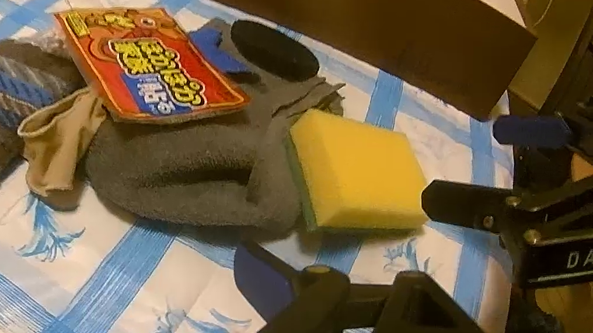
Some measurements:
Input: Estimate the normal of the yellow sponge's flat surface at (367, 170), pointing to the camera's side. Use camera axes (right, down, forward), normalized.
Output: (0.60, -0.47, -0.64)
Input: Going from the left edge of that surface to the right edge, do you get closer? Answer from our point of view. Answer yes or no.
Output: No
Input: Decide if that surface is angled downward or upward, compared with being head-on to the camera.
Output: Upward
